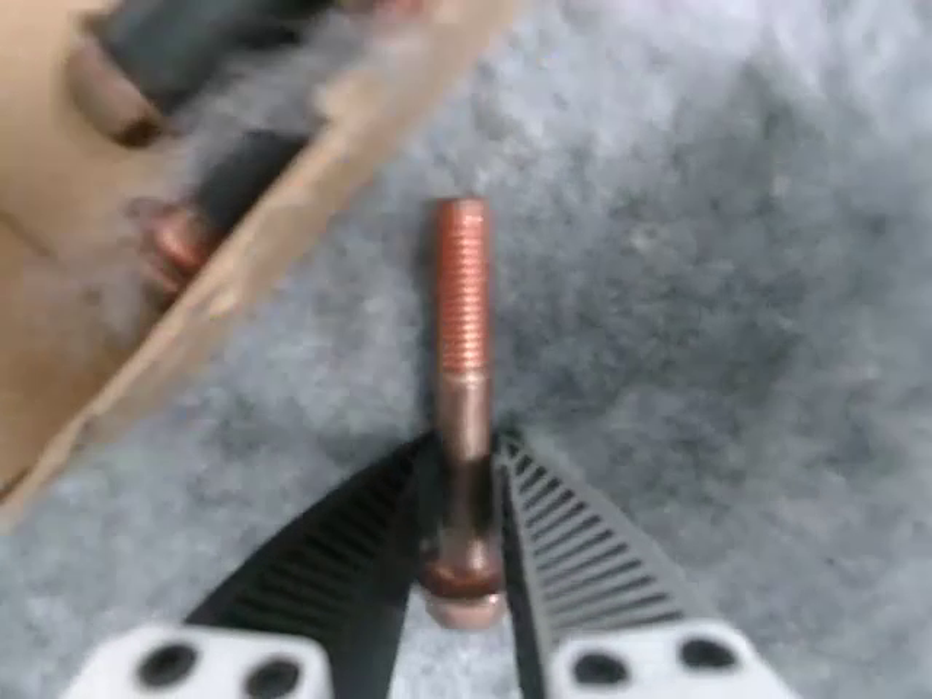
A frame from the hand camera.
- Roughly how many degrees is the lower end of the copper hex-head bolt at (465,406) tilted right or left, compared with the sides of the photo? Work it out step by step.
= Ends: lower (467,628); upper (464,198)
Result: 0°
